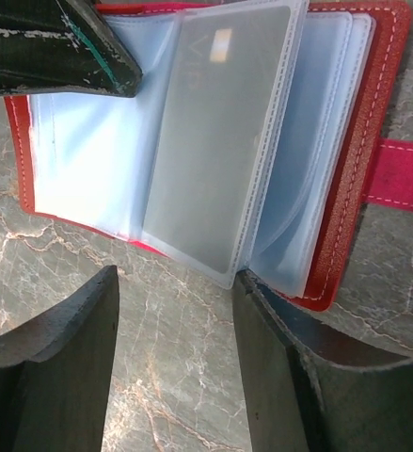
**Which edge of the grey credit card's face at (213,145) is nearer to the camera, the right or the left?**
Right

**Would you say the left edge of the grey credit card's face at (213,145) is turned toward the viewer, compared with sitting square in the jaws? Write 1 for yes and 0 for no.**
0

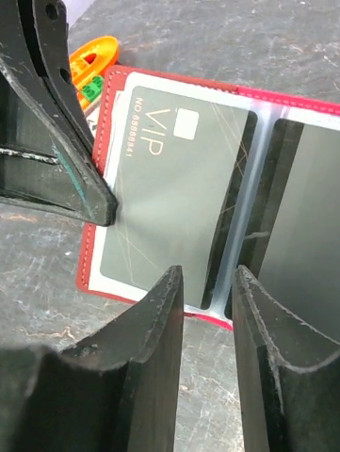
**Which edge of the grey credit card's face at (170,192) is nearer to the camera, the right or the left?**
Right

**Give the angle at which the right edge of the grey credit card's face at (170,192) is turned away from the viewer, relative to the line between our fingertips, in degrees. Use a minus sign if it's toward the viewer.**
-19

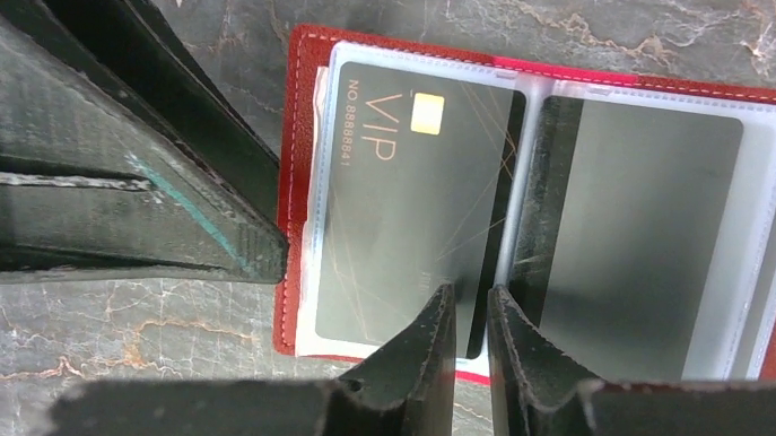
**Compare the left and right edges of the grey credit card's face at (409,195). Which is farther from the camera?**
Left

